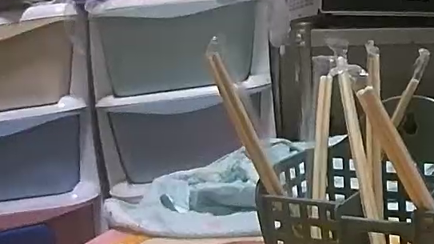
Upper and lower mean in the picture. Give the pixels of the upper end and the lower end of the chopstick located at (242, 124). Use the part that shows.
(209, 48) and (279, 198)
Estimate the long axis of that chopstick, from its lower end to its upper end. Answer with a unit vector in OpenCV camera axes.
[-0.45, -0.89, -0.06]
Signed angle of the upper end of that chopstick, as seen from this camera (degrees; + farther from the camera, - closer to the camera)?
-5
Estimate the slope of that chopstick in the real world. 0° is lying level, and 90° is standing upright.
69°.
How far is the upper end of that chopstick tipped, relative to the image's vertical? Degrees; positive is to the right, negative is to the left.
-25
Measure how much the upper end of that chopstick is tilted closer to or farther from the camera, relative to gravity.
Farther by 5°.
